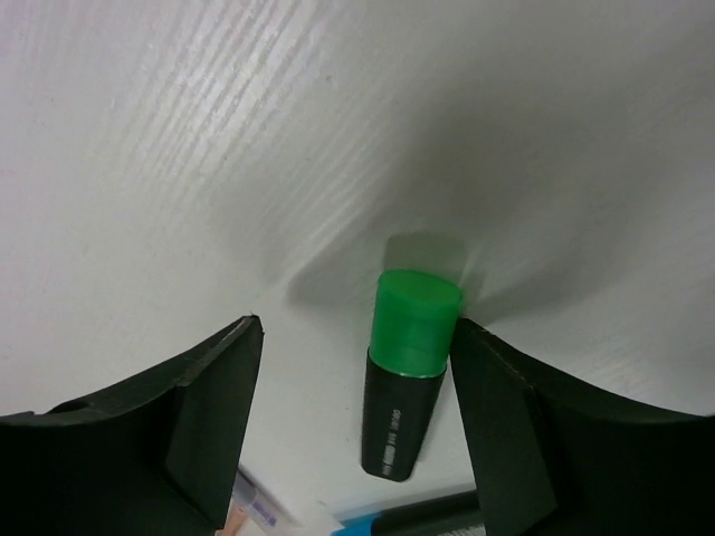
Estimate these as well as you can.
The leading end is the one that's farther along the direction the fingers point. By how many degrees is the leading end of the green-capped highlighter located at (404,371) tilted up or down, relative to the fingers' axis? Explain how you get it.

Ends: upper (422,272); lower (385,478)
Axis, lower to upper (right, down, forward): x=0.07, y=-0.85, z=-0.53
Fingers: x=0.00, y=-0.76, z=0.65
Result: up by 73 degrees

